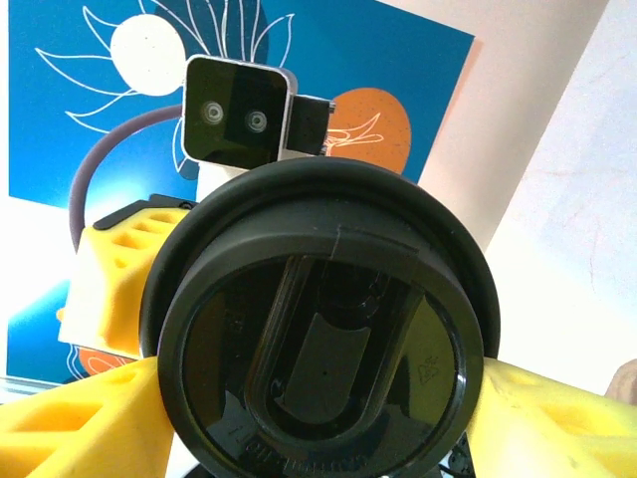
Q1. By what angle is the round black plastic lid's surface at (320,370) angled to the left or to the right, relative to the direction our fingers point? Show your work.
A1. Normal (right, down, forward): [0.01, 0.24, -0.97]
Fingers: [0.01, -0.45, 0.89]
Result: Right by 1°

